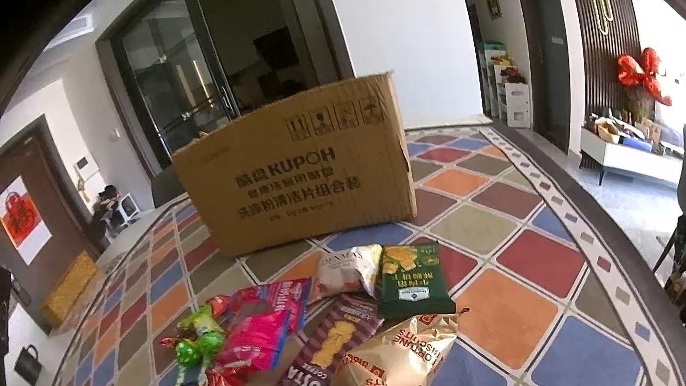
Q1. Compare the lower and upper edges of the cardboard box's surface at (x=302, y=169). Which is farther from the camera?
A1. lower

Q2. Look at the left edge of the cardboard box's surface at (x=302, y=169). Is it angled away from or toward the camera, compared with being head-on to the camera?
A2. away

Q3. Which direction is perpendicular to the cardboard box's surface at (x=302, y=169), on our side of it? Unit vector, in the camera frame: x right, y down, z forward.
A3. (-0.10, 0.44, -0.89)

